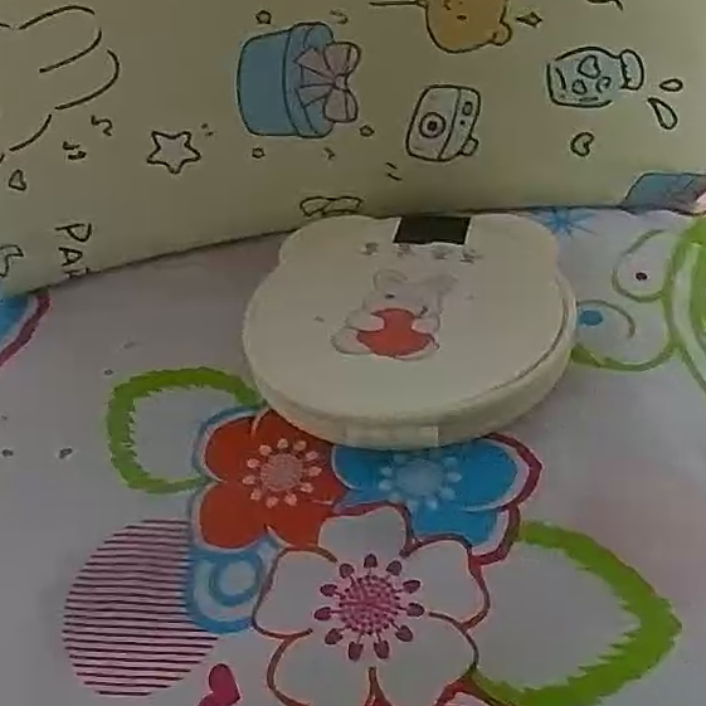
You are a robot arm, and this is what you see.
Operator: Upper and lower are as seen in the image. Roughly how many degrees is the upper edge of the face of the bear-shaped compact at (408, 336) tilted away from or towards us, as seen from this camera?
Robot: 49 degrees away
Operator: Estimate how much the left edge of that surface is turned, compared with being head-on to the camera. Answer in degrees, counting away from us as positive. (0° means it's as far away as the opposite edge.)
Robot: 6
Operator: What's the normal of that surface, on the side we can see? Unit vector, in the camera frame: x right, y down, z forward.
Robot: [-0.12, -0.74, -0.67]
